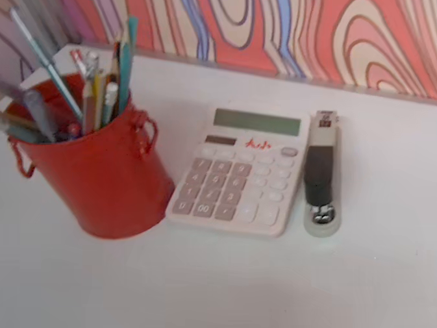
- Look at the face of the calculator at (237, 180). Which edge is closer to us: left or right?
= right
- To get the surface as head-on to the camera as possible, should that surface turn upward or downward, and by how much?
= turn it down by 37 degrees
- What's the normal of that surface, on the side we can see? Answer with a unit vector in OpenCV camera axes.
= x=-0.27, y=-0.61, z=-0.74
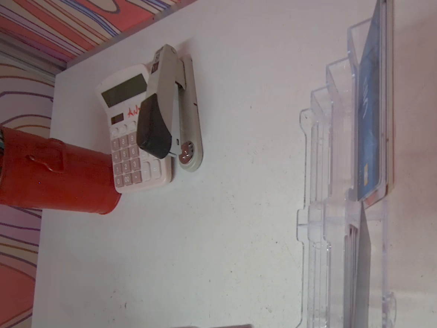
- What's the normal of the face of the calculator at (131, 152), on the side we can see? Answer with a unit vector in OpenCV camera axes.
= x=-0.75, y=-0.10, z=-0.65
